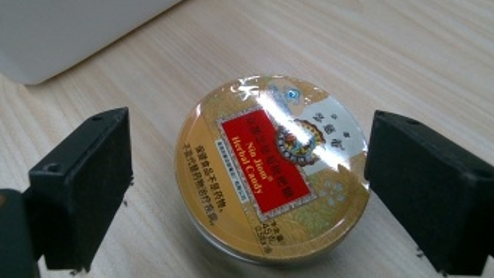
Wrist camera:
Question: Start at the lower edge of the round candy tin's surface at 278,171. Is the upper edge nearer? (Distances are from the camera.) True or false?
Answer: false

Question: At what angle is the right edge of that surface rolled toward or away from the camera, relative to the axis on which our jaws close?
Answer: toward by 5°

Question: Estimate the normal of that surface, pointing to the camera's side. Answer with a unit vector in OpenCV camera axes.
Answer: [0.01, -0.42, -0.91]

